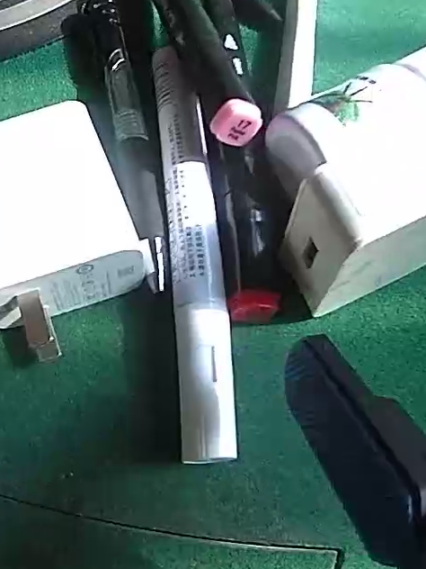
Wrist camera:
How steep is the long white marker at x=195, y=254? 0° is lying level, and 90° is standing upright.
3°
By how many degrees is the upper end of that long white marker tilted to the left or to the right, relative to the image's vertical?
to the left by 6°
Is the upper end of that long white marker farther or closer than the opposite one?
farther
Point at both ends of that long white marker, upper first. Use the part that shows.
x=167, y=45 and x=210, y=463
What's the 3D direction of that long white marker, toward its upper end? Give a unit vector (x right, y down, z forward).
x=-0.11, y=-0.93, z=0.34
